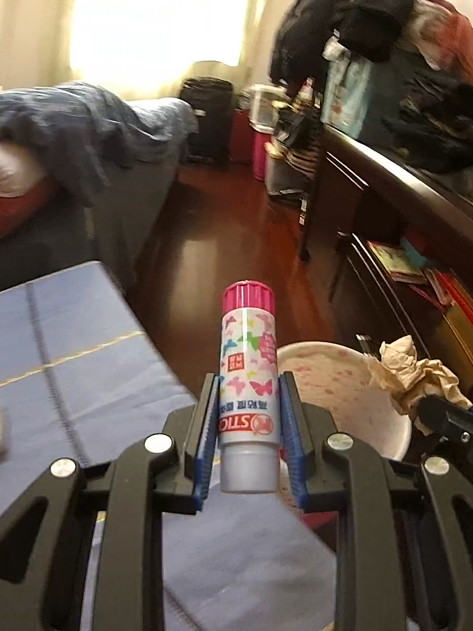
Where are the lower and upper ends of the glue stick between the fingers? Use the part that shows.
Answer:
(248, 494) and (249, 280)
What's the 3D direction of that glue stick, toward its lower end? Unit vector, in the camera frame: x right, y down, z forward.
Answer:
(-0.03, 0.83, -0.56)
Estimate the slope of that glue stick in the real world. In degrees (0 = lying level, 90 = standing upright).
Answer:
15°
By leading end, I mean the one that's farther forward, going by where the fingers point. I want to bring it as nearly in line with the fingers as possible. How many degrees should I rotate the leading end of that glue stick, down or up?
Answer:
turn it 38° down
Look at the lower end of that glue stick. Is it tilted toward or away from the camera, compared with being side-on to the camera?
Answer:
toward the camera
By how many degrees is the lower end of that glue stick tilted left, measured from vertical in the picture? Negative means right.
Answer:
0
